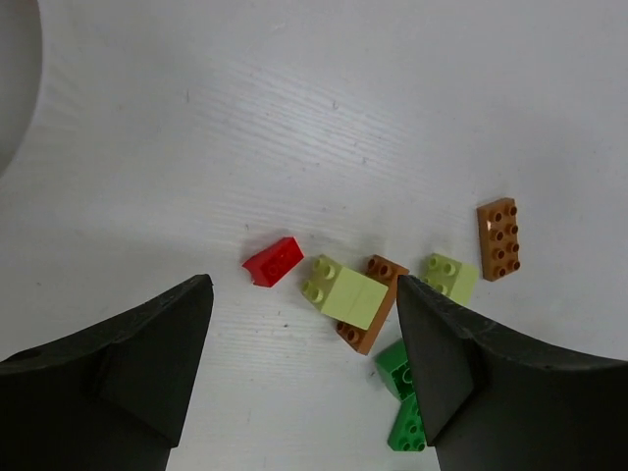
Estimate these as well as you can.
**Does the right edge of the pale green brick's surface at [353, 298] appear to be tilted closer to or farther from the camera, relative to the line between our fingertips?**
Farther from the camera

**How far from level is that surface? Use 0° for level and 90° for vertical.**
0°

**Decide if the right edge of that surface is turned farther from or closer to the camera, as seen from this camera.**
Farther from the camera

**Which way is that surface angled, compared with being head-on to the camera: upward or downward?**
Downward

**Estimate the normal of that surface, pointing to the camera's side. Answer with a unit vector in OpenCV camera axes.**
(0.37, 0.19, -0.91)

